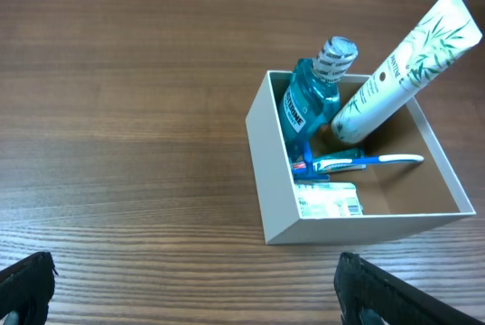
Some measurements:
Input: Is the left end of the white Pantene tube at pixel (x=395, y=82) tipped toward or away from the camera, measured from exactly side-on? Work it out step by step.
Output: Ends: left (x=338, y=138); right (x=472, y=6)
Axis, right to left (right, down, forward): (-0.31, 0.52, 0.80)
Result: away
